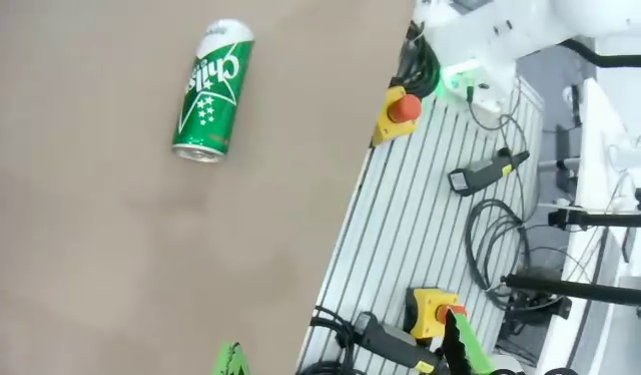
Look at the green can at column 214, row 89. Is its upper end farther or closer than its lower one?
farther
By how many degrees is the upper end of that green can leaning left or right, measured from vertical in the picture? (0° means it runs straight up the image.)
13 degrees right
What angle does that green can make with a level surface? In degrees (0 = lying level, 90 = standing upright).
0 degrees
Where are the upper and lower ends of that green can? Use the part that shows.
column 233, row 18 and column 199, row 161
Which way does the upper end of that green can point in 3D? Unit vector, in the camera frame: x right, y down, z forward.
[0.13, -0.98, 0.18]
